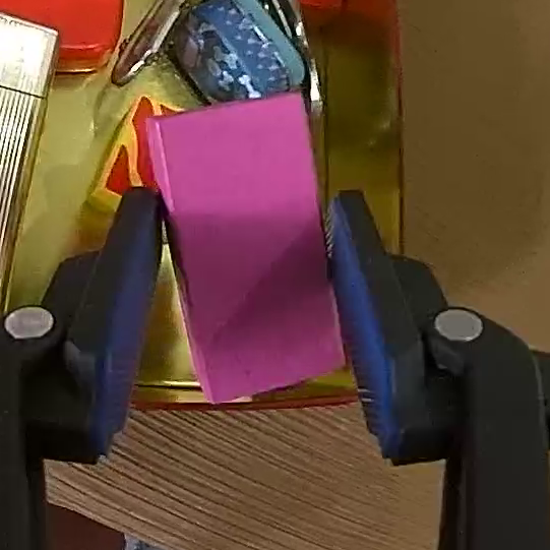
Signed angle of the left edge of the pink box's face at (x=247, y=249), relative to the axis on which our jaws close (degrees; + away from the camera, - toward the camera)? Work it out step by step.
Normal (right, down, forward): x=0.26, y=0.24, z=-0.94
Line between the fingertips: x=1.00, y=-0.01, z=0.06
Result: -11

